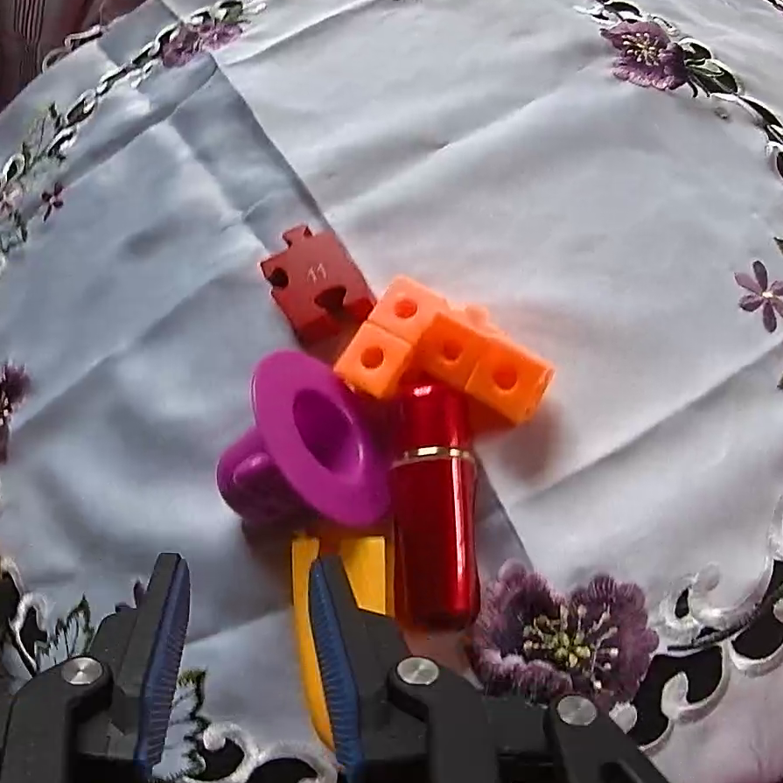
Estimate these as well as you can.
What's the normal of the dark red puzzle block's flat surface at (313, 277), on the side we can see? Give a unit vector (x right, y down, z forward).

x=-0.20, y=-0.36, z=-0.91

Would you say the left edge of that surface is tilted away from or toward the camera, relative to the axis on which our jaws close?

Away from the camera.

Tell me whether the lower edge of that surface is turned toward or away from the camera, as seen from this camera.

Toward the camera.

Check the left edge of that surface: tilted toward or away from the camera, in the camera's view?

Away from the camera.

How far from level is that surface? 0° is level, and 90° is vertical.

1°.

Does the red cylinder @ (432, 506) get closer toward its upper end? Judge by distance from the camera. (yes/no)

No.

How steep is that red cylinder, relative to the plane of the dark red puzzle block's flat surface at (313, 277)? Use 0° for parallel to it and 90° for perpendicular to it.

1°.

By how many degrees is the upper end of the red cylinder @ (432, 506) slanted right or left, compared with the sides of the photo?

Left by 4°.

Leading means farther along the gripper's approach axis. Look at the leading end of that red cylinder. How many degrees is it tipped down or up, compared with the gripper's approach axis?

Up by 54°.

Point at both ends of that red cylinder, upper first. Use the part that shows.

(421, 380) and (437, 631)

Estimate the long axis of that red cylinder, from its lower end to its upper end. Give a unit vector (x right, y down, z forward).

x=-0.08, y=-0.91, z=0.41

